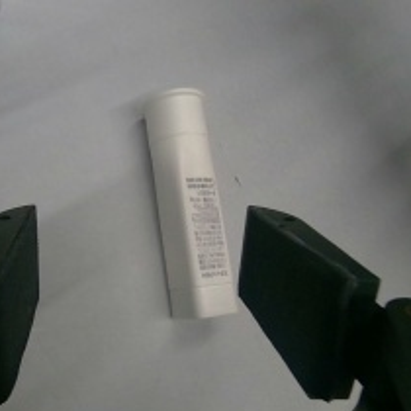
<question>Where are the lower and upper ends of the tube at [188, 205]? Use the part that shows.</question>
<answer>[204, 318] and [172, 89]</answer>
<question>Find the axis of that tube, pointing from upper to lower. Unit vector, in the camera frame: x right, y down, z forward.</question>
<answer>(0.15, 0.96, -0.23)</answer>
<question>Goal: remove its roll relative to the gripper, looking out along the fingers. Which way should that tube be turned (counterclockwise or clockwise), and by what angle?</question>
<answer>Turn it clockwise by 7°.</answer>
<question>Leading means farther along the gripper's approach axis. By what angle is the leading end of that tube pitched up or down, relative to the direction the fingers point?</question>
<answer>Up by 61°.</answer>
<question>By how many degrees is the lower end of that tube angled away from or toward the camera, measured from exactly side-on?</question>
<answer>Toward the camera by 15°.</answer>
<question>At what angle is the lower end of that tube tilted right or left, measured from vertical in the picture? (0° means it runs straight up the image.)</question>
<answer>Right by 8°.</answer>
